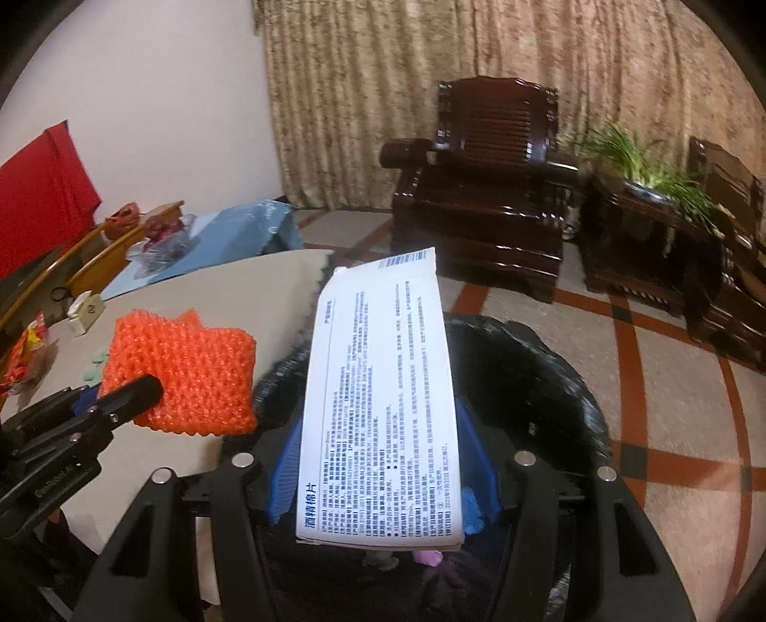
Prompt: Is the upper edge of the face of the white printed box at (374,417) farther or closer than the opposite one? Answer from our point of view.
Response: farther

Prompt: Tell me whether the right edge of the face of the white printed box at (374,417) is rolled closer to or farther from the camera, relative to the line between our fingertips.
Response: closer

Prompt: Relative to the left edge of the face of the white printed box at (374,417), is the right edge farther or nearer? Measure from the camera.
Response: nearer

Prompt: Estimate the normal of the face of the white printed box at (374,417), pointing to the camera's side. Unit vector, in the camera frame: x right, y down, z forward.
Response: (-0.24, -0.56, -0.79)

